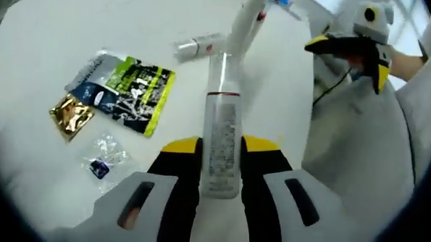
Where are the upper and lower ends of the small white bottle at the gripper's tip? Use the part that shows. column 224, row 52 and column 218, row 198
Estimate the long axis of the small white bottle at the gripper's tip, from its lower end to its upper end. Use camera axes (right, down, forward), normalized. [0.05, -0.98, 0.19]
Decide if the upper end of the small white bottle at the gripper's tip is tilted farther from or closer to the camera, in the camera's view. farther
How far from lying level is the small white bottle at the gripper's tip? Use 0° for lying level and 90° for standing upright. 15 deg
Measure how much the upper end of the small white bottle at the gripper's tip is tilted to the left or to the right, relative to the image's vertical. 3 deg right
